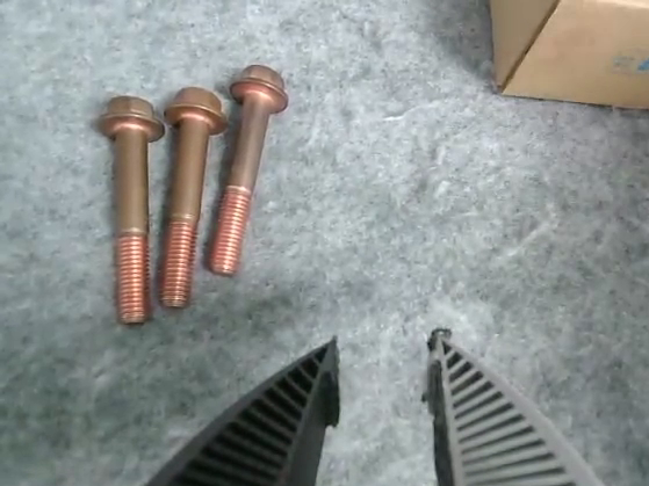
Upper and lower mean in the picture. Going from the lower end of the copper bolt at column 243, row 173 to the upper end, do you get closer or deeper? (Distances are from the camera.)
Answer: Deeper.
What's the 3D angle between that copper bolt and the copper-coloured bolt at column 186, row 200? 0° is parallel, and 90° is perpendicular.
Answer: 7°.
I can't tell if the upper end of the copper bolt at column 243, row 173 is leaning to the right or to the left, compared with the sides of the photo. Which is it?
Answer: Right.
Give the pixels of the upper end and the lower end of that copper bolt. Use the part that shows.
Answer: column 266, row 67 and column 221, row 274
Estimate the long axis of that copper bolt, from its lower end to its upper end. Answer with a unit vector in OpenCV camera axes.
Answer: [0.17, -0.94, 0.28]
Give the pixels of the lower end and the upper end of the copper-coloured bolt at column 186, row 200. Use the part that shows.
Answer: column 173, row 307 and column 199, row 88
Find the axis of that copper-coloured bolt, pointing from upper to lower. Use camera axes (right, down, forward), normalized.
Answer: [-0.06, 0.96, -0.27]
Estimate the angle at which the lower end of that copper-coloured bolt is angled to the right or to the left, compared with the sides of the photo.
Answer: Left by 7°.
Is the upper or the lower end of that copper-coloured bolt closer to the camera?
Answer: Lower.
